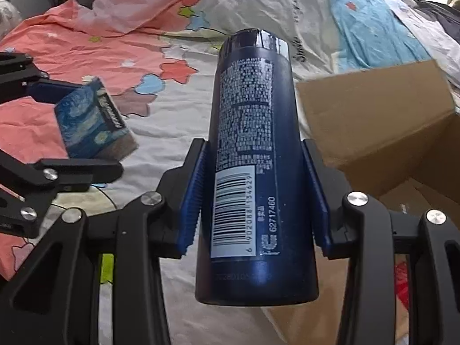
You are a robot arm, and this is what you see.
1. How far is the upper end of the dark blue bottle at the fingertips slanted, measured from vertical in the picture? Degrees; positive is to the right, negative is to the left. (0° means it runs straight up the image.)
-1
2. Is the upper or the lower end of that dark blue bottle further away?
the upper end
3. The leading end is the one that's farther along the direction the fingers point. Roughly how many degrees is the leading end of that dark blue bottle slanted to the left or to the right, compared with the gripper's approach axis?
0°
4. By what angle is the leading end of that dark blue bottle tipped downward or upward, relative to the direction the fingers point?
upward by 30°
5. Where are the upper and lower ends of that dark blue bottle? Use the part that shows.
(253, 29) and (257, 306)
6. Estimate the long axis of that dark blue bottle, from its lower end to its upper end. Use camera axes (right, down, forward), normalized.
(0.04, -0.90, 0.43)
